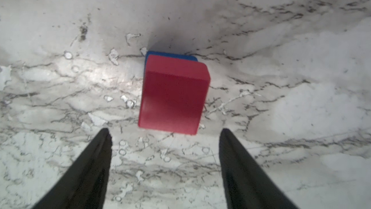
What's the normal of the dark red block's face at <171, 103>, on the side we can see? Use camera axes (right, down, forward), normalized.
[0.09, 0.63, -0.77]

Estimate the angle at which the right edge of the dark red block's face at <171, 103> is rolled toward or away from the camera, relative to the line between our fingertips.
0 deg.

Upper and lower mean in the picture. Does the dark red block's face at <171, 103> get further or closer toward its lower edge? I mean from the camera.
Further.

